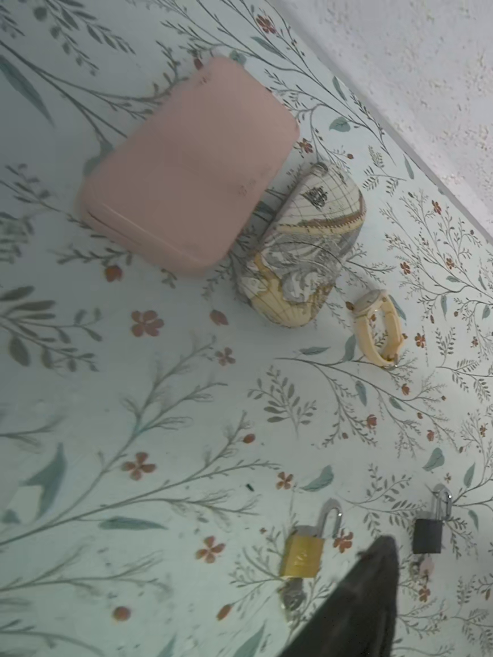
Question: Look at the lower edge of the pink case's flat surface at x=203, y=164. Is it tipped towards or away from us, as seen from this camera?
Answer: towards

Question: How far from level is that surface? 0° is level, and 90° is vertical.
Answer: 2°

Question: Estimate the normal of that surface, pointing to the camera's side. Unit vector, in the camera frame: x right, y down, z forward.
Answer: (0.39, -0.27, -0.88)

